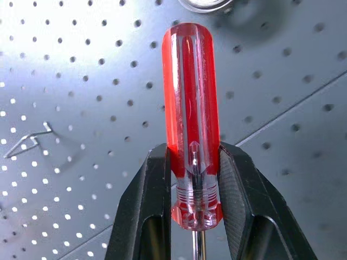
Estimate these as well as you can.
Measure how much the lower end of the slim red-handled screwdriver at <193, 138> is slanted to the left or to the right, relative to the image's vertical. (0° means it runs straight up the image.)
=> Right by 4 deg
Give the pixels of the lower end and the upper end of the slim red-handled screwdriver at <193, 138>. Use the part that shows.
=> <202, 259> and <184, 23>
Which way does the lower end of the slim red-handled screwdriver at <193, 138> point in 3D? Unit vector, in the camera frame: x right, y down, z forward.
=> x=0.08, y=1.00, z=0.03
